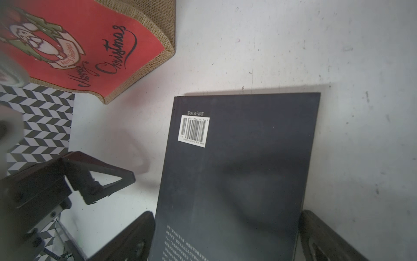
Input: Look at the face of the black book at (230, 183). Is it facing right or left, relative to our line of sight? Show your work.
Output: Normal (right, down, forward): (-0.62, -0.16, -0.77)
Result: left
